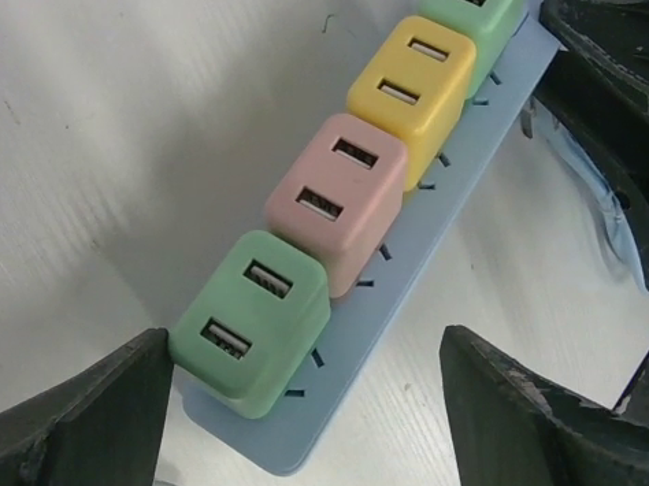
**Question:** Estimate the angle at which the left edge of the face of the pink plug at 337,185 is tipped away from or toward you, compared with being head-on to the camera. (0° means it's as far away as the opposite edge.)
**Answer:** toward me by 3 degrees

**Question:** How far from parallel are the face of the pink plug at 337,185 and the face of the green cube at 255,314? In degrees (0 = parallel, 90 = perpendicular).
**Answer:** 1 degree

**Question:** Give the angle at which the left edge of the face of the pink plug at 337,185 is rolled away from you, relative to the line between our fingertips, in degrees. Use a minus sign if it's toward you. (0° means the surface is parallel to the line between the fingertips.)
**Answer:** -1

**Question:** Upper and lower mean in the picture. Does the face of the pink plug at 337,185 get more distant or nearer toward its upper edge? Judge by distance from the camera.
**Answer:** more distant

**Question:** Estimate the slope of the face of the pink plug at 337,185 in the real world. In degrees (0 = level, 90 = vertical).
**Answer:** 44 degrees

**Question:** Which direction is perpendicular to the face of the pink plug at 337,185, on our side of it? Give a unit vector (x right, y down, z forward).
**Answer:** x=0.03, y=-0.37, z=-0.93

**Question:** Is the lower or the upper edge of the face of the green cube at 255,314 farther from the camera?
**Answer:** the upper edge

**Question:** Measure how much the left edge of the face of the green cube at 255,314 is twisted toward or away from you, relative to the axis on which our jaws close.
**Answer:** toward me by 2 degrees

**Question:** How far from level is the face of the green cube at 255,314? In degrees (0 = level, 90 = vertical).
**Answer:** 43 degrees

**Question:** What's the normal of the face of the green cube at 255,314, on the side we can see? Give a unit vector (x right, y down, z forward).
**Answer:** x=0.05, y=-0.38, z=-0.92

